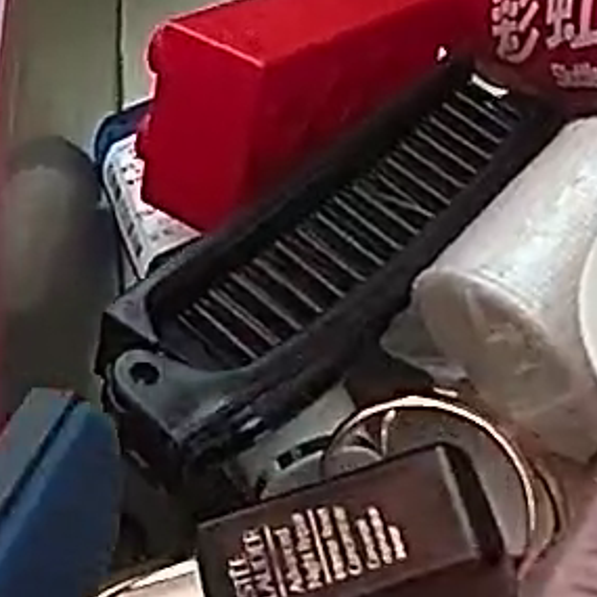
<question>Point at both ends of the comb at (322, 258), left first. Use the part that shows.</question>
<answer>(120, 444) and (525, 71)</answer>
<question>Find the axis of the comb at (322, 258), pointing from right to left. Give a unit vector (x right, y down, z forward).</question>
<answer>[-0.60, 0.56, -0.57]</answer>
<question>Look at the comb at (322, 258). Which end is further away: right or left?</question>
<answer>Right</answer>
